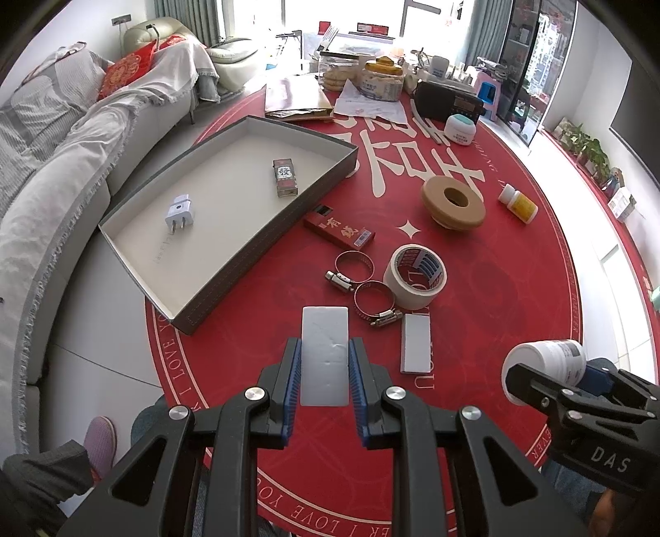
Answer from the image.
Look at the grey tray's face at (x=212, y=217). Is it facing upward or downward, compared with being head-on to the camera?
up
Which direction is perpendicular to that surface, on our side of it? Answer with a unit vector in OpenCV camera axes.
x=0.05, y=-0.53, z=-0.84
